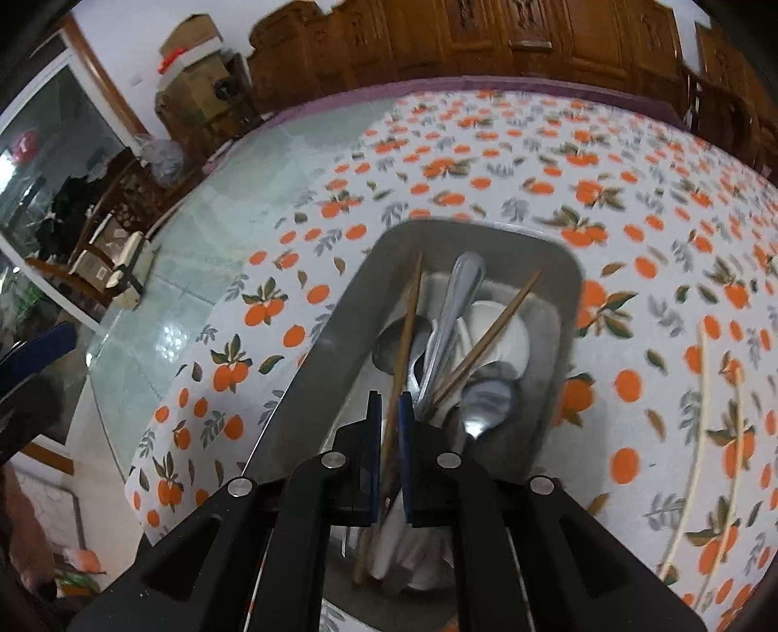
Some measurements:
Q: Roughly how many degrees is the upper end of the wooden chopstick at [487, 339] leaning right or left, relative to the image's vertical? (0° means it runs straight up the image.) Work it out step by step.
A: Ends: upper [540, 270]; lower [430, 405]
Result: right by 39°
